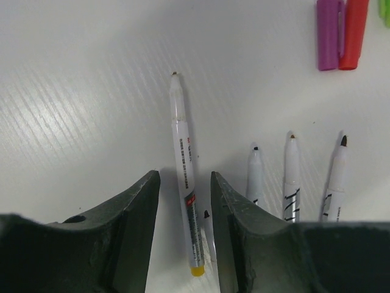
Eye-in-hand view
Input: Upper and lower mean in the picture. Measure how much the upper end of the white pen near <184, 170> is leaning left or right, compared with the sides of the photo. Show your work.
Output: Ends: upper <173, 72>; lower <196, 276>
Result: Left by 7 degrees
